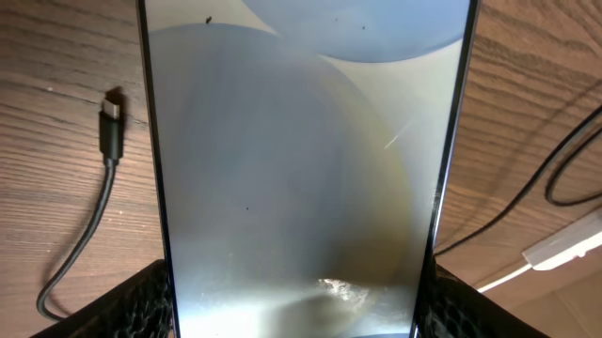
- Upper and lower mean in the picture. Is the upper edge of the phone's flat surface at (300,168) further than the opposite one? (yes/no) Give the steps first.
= Normal (right, down, forward): [0.08, 0.31, -0.95]
Result: No.
